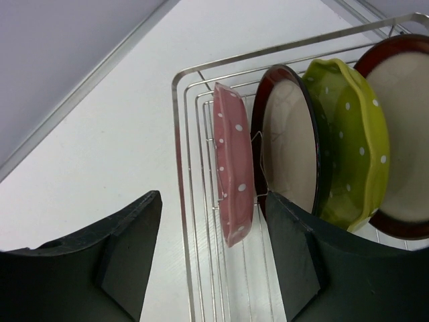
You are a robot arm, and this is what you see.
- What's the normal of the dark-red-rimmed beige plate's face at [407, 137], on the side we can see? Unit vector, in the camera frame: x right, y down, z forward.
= (-0.99, 0.04, -0.10)
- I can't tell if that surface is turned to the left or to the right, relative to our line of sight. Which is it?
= left
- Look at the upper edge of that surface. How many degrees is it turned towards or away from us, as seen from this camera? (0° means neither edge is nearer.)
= 1 degree towards
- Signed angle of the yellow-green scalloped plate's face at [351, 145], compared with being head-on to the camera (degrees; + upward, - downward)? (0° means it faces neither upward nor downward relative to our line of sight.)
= -7
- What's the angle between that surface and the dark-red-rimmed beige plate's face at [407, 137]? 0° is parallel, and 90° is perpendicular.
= 8 degrees
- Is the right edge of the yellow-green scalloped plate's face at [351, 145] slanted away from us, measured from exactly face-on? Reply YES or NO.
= NO
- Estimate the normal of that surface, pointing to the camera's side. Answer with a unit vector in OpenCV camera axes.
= (-1.00, 0.06, 0.03)
